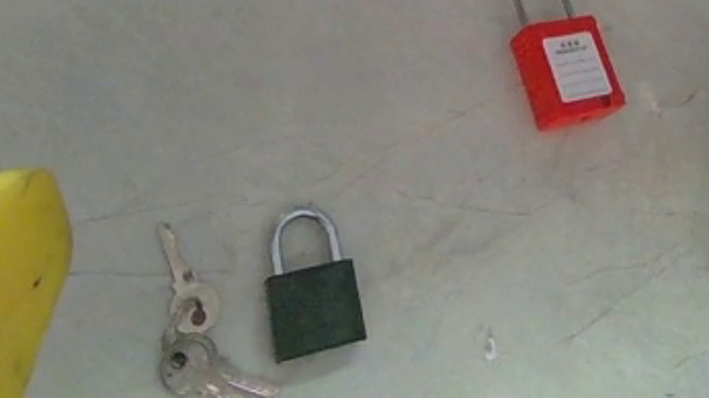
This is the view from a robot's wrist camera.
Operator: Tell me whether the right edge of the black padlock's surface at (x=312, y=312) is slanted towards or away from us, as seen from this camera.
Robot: away
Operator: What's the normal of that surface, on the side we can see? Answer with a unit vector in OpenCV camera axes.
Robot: x=0.25, y=-0.15, z=-0.96
